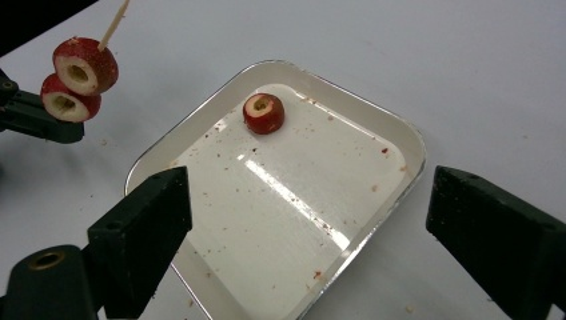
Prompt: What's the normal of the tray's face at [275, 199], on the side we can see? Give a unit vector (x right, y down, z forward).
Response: x=-0.22, y=-0.52, z=-0.83

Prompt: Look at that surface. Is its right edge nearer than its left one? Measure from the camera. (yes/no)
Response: yes

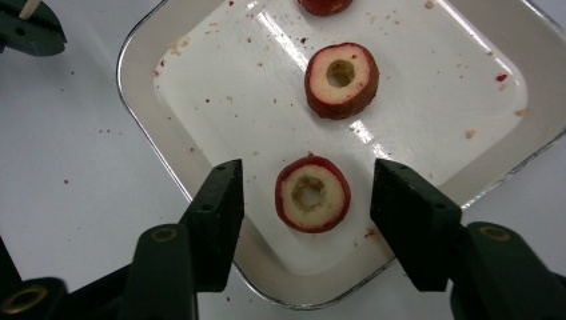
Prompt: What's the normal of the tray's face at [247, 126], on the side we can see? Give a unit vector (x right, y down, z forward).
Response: x=-0.17, y=-0.09, z=-0.98

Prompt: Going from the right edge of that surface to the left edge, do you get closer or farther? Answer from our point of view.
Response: farther

